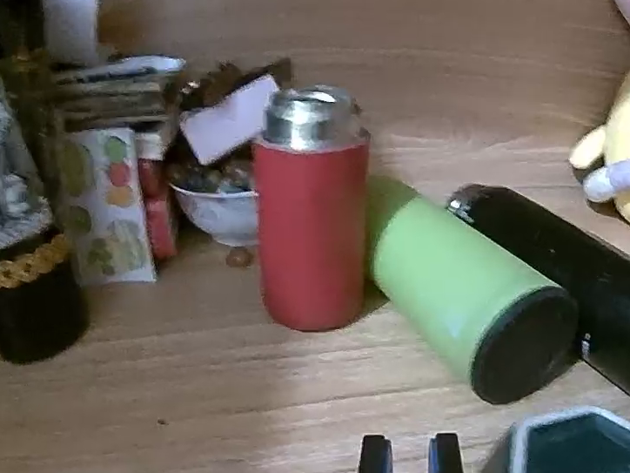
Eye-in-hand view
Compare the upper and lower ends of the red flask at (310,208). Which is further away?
Lower

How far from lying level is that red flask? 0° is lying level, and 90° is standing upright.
87°

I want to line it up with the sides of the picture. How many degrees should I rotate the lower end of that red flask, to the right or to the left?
Turn it right by 1°

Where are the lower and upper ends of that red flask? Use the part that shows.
(311,330) and (314,87)

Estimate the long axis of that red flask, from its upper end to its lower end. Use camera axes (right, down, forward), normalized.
x=0.00, y=0.92, z=0.39

